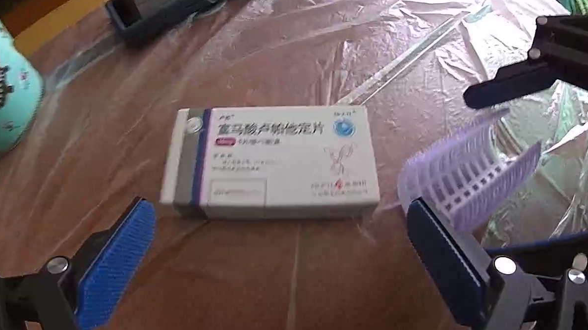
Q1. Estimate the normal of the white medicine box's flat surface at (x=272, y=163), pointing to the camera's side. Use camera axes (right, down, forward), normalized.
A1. [0.00, -0.42, -0.91]

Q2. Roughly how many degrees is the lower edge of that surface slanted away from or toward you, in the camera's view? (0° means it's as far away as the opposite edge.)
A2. 25° toward me

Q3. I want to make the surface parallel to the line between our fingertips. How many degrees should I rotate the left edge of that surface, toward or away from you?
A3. turn it 3° toward me

